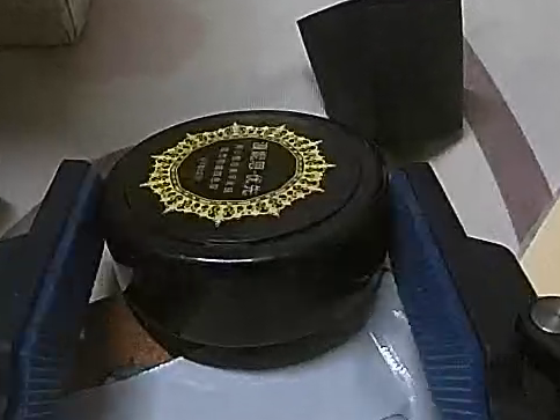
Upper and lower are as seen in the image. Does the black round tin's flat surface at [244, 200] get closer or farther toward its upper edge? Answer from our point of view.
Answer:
Farther
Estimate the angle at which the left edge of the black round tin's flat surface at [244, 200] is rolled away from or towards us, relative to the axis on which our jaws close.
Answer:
3 deg away
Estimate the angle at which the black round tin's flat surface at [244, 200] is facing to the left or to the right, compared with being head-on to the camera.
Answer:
5 deg left
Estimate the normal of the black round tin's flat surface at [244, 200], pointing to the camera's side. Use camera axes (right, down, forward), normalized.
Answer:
x=-0.03, y=-0.76, z=-0.65
